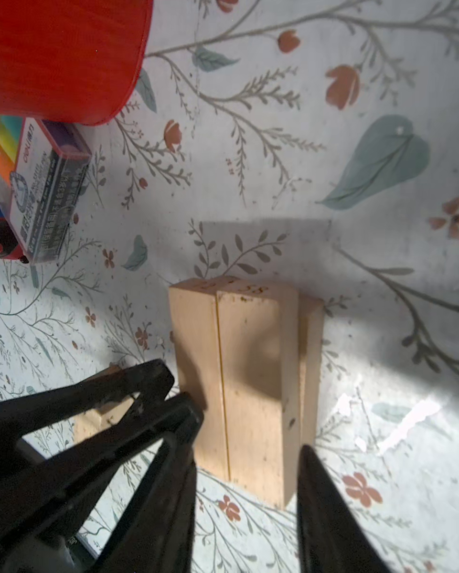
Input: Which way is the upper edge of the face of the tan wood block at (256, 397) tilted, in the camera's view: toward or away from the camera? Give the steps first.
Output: Normal (right, down, forward): x=-0.61, y=0.25, z=-0.75
Result: toward the camera
